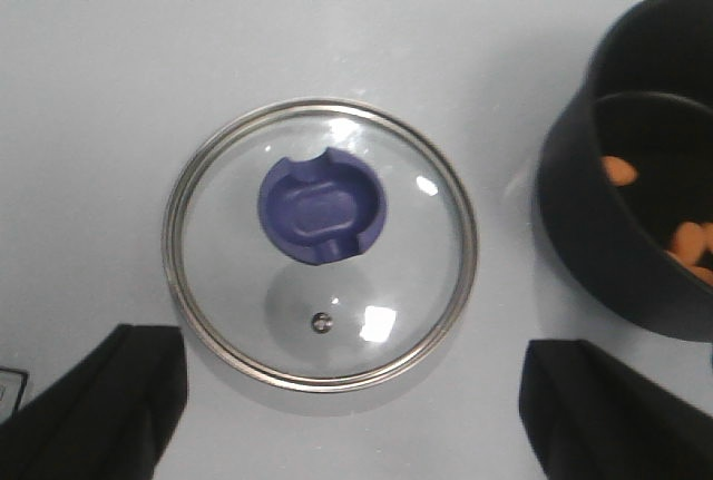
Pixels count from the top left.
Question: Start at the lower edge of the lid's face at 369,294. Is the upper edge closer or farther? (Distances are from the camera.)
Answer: farther

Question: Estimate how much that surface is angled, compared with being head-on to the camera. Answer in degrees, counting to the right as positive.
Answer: 4

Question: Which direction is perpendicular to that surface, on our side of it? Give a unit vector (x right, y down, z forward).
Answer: [0.04, -0.30, -0.95]

